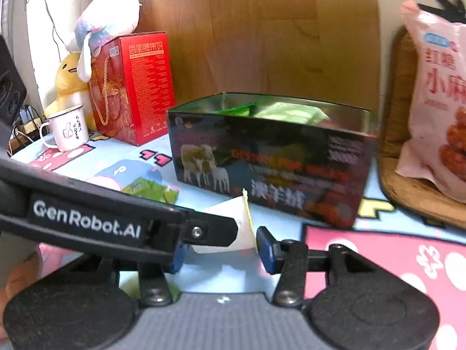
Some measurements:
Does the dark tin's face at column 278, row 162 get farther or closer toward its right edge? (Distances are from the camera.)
Closer
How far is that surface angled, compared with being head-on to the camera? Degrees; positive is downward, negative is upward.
24
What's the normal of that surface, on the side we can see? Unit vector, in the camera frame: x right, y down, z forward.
x=-0.50, y=0.43, z=-0.75
